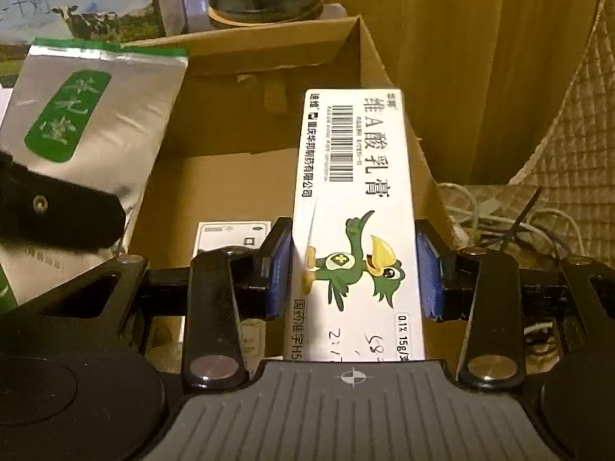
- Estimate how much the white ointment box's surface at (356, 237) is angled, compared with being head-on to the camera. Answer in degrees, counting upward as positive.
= 30
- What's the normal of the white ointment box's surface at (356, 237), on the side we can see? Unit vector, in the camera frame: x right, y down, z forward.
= x=-0.10, y=-0.52, z=-0.85
